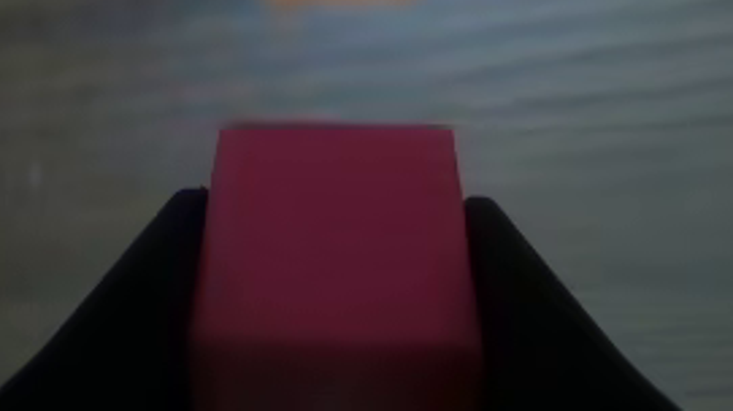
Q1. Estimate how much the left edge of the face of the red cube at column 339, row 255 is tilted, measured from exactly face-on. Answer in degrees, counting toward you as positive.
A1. 4

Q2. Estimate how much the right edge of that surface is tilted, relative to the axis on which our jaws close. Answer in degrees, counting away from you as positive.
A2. 4

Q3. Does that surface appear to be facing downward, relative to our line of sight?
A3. nope

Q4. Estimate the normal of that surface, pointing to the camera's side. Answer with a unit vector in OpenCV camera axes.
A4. x=0.07, y=-0.63, z=-0.77

